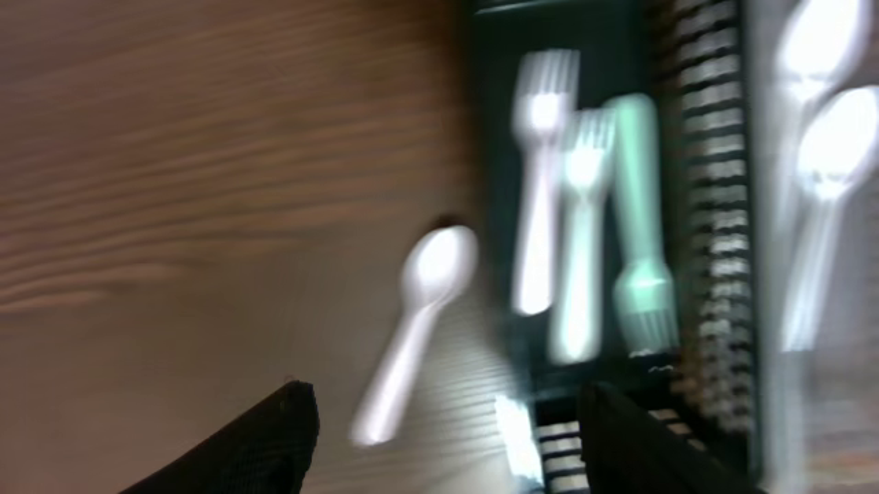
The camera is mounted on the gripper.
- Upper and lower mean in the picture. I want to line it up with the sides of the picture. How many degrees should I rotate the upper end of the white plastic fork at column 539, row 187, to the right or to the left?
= turn it 3 degrees left
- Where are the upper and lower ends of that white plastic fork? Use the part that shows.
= column 545, row 50 and column 532, row 315
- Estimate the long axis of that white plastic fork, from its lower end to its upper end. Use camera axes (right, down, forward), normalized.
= (0.02, -0.99, -0.13)
